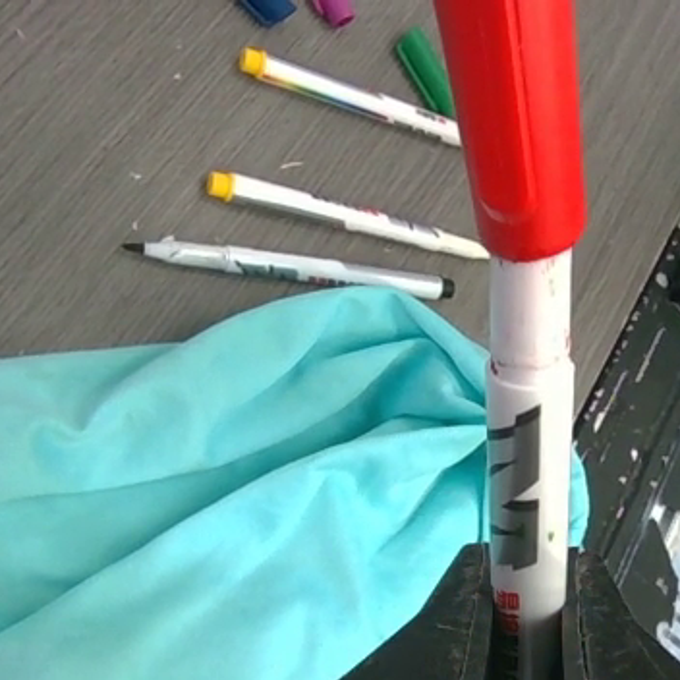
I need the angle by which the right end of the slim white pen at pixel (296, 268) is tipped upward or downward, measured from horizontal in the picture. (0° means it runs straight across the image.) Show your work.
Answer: Ends: right (453, 288); left (122, 246)
Result: 7° down
